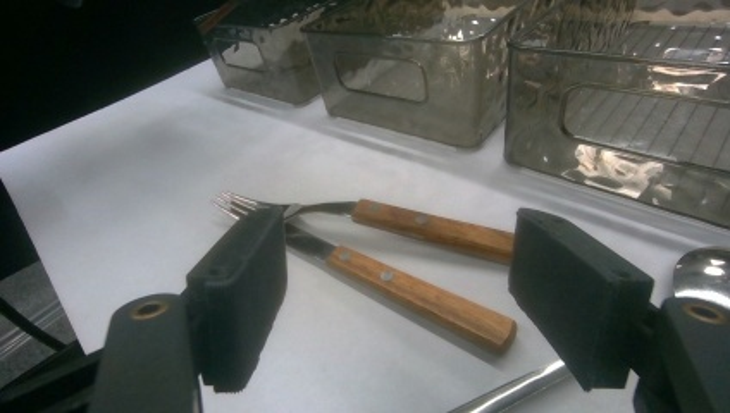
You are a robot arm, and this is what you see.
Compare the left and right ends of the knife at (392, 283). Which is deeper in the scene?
left
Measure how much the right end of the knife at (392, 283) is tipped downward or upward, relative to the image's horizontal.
26 degrees down
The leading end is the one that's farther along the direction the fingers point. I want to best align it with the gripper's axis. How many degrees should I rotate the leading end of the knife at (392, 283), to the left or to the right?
turn it 49 degrees right
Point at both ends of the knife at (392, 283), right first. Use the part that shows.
(512, 340) and (283, 231)
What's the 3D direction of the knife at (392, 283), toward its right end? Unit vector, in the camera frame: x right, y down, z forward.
[0.76, 0.26, -0.60]
